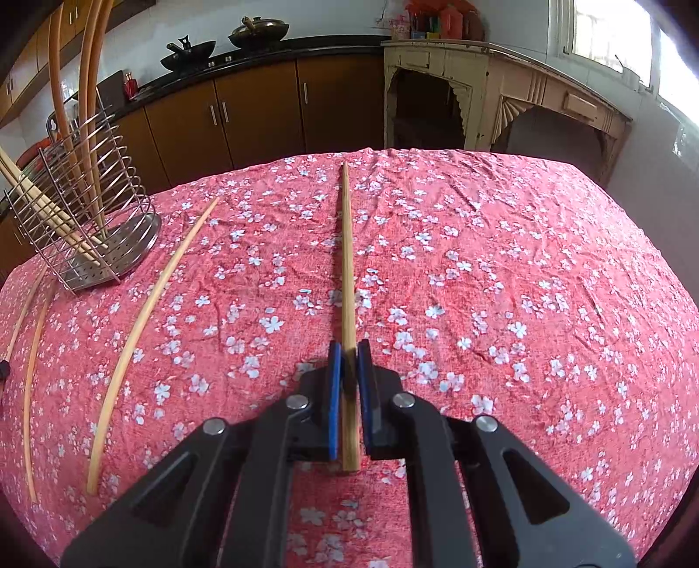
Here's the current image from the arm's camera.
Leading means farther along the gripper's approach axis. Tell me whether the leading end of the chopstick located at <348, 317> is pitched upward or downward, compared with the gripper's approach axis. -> up
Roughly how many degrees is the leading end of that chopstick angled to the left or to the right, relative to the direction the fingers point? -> left by 1 degree
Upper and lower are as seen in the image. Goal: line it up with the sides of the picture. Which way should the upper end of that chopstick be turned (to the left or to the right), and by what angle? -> turn it right by 1 degree
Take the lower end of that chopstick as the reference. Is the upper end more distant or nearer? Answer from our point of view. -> more distant
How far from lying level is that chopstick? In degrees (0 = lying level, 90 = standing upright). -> 0 degrees
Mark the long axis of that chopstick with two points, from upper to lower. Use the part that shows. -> <346, 162> and <350, 471>
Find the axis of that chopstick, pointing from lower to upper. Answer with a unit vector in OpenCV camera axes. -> x=-0.01, y=-0.76, z=0.65
